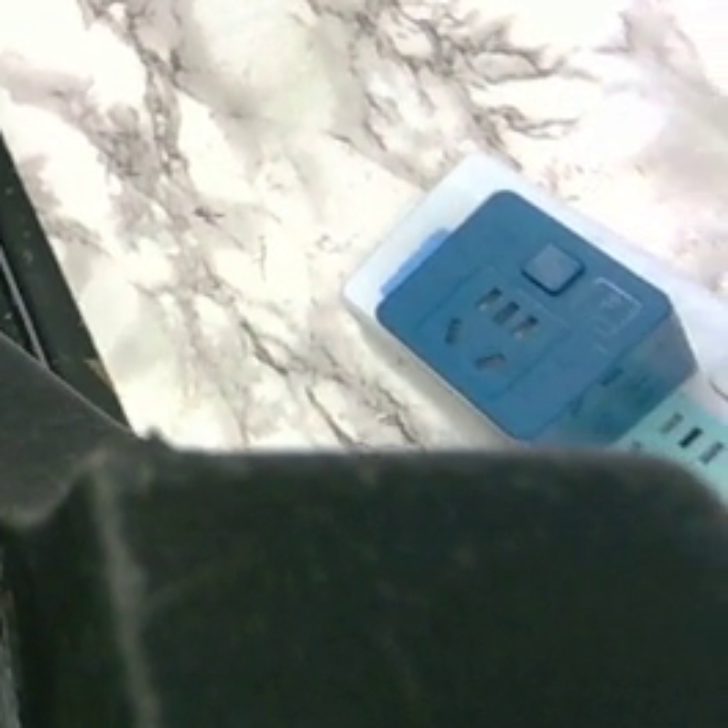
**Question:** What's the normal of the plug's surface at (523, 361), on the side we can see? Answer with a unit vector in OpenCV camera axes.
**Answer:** x=-0.28, y=-0.27, z=-0.92

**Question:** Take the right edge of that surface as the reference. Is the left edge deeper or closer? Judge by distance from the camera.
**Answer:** Deeper.

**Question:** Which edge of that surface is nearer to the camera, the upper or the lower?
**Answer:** The lower edge.

